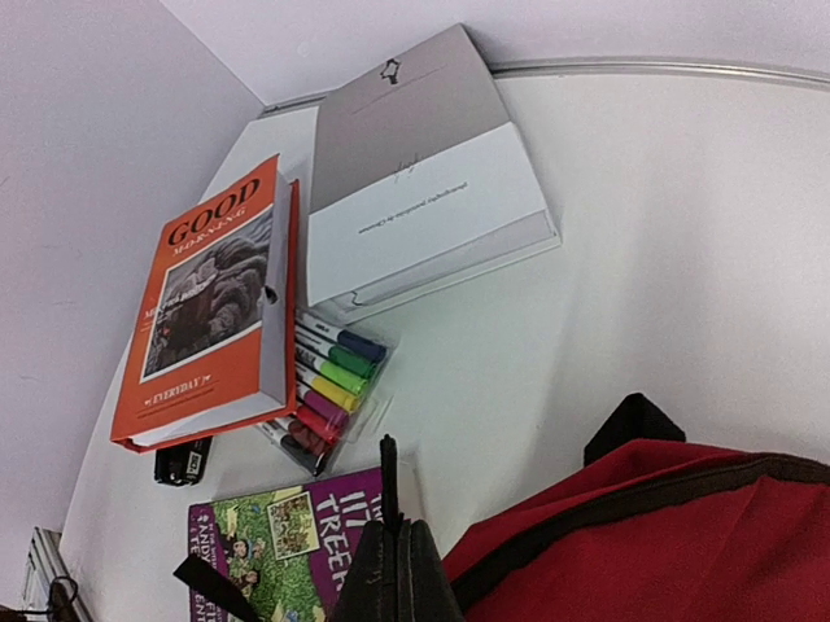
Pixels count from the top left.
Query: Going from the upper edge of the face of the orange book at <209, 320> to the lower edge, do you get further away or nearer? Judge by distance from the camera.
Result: nearer
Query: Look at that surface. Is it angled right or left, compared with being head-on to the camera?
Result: left
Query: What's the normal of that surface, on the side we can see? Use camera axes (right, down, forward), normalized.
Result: (-0.40, -0.51, -0.76)
